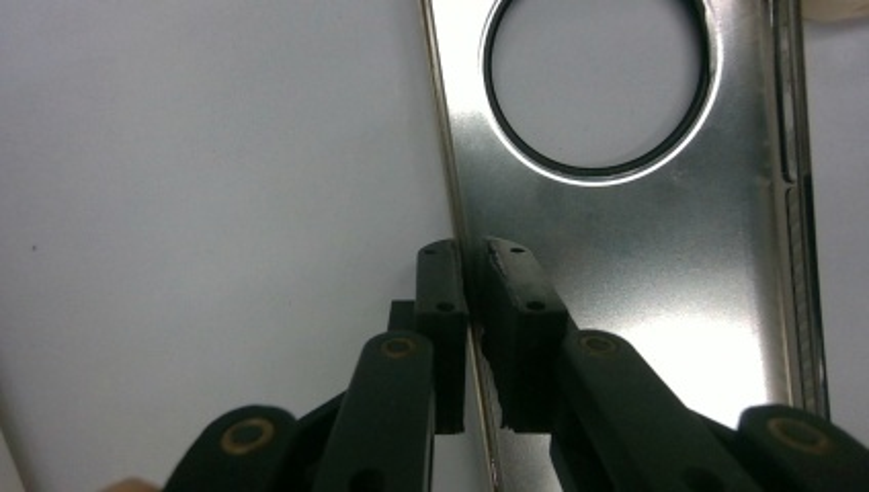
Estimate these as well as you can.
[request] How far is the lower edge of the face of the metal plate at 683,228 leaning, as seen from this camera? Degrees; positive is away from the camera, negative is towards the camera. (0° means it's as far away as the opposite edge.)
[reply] 2
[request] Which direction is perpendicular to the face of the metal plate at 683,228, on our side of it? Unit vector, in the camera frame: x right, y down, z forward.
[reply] [-0.04, 0.07, -1.00]
